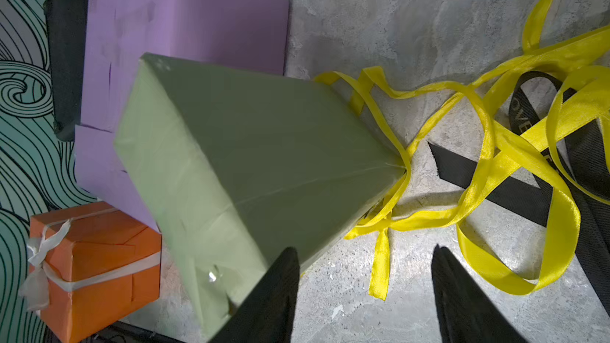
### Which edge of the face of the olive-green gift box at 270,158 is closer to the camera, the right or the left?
the left edge

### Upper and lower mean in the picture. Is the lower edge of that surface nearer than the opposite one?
yes

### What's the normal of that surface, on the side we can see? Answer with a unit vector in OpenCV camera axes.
x=0.49, y=-0.60, z=-0.64

